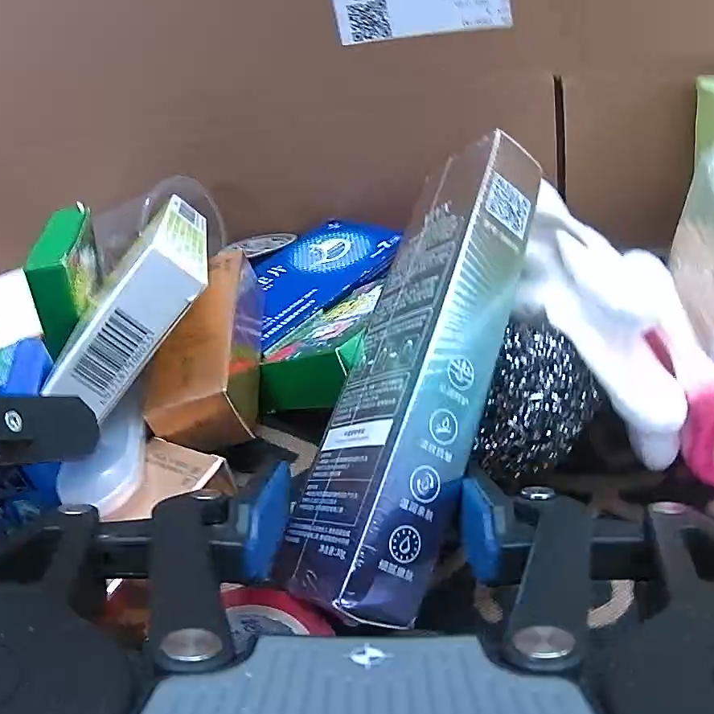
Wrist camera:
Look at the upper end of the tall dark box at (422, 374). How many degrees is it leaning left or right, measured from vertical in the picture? right by 18 deg
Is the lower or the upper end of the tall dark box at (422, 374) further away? upper
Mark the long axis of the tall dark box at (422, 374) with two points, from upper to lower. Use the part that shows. (499, 129) and (338, 617)
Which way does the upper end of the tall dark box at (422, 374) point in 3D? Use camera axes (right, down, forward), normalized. [0.33, -0.83, 0.45]
